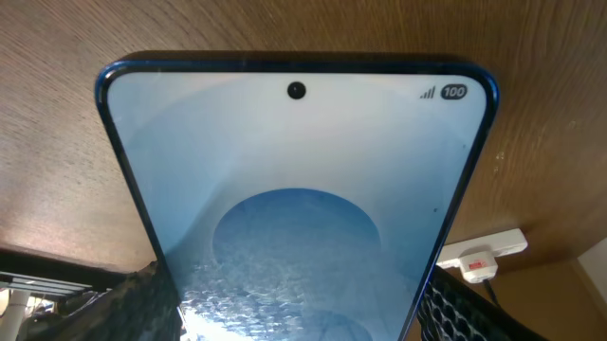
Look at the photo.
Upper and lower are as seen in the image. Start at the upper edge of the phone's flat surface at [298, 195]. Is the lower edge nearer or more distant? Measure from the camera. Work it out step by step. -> Normal (right, down, forward): x=0.00, y=0.54, z=-0.84
Result: more distant
